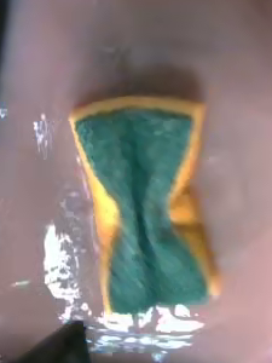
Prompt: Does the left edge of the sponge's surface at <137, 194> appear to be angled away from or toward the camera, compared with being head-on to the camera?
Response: Away from the camera

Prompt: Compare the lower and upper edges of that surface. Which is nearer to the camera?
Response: The upper edge

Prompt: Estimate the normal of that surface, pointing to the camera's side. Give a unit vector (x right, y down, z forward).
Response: [-0.15, 0.25, -0.96]

